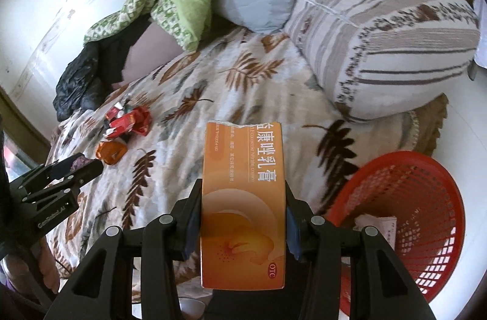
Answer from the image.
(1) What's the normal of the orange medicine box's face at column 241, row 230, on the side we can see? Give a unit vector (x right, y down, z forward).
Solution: [-0.05, -0.16, -0.99]
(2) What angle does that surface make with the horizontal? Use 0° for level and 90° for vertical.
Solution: 27°
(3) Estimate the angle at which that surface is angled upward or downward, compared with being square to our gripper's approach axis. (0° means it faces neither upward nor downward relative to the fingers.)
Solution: upward by 32°
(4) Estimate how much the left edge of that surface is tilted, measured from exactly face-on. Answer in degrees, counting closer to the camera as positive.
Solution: -4
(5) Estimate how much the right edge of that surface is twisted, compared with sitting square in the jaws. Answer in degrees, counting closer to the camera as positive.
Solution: 4
